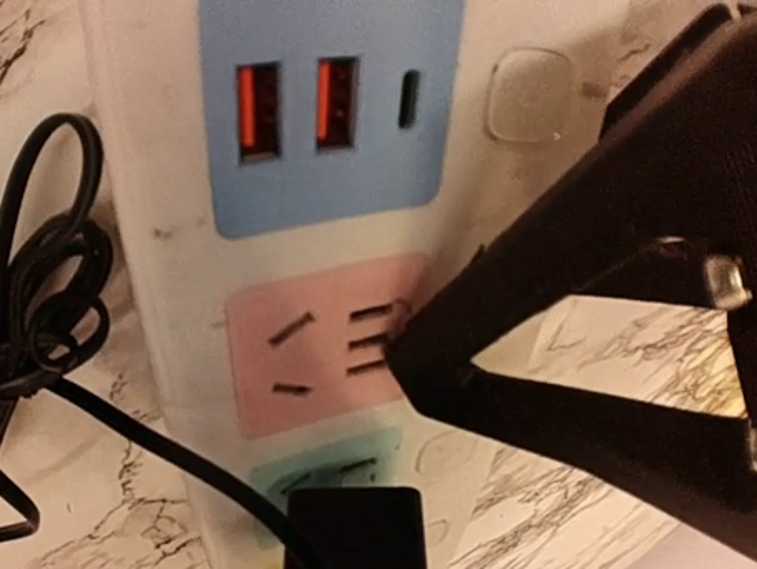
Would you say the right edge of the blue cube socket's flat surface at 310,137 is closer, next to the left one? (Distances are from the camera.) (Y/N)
N
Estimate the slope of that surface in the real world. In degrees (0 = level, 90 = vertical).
3°
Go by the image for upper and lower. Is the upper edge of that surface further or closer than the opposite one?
Closer
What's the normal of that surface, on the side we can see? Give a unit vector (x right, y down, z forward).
[0.40, 0.53, -0.75]
